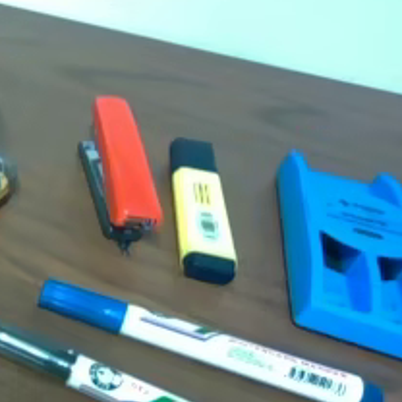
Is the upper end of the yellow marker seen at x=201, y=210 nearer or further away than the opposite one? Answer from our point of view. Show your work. Ends: upper x=188, y=137; lower x=213, y=284
Axis, lower to upper (right, down, forward): (-0.10, -0.64, 0.76)
Result: further away
